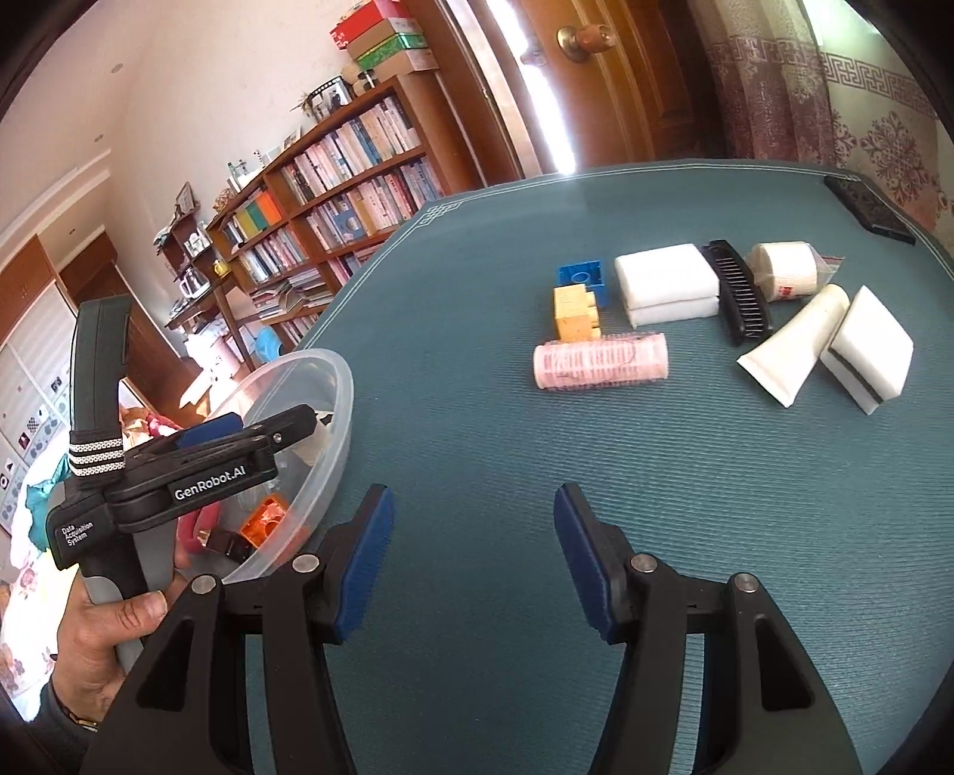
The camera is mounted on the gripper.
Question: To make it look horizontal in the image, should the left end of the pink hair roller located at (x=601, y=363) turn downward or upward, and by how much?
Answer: turn it up by 6°

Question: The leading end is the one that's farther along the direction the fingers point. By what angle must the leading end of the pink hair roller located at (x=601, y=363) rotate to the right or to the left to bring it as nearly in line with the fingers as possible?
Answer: turn it right by 64°

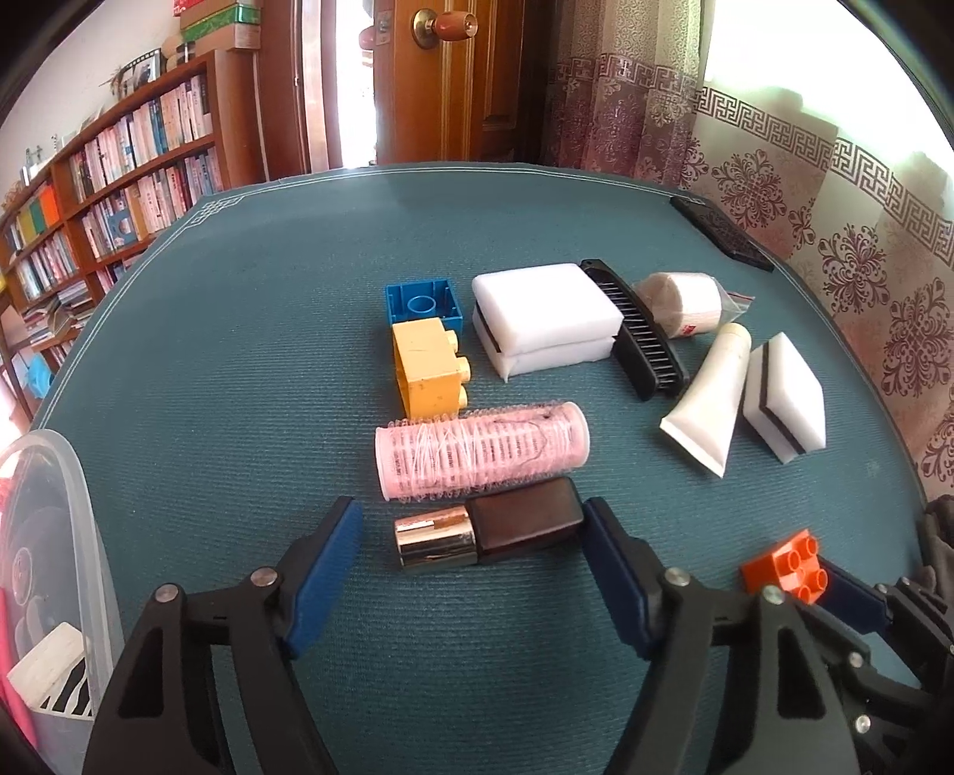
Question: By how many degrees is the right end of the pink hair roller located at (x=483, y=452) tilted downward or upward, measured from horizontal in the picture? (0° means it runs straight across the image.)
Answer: up by 11°

